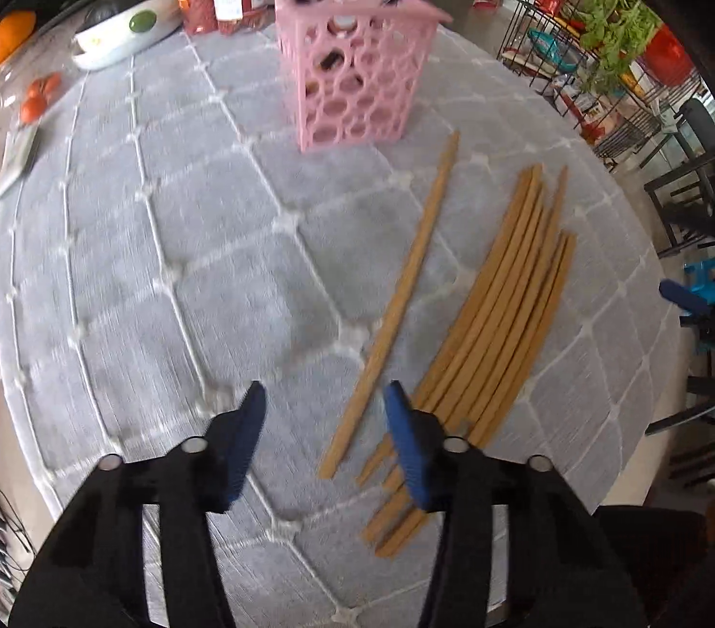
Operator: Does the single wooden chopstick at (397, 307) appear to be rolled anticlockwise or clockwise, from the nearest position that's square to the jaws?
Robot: clockwise
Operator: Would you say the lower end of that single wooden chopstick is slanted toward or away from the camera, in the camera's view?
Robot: toward the camera
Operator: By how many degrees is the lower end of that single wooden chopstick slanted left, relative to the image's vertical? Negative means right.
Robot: 21
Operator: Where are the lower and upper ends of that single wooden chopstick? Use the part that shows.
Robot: (322, 479) and (455, 130)
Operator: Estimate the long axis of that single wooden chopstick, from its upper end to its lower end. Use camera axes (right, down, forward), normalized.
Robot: x=-0.38, y=0.88, z=-0.29
